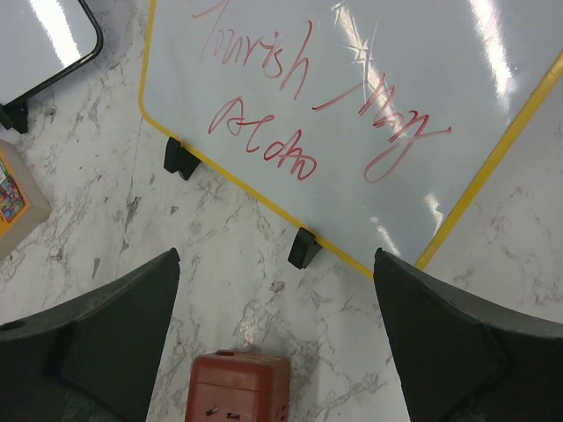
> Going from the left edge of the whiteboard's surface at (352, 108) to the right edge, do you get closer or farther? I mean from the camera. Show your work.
Normal (right, down, forward): x=-0.57, y=0.24, z=-0.79
Result: Closer
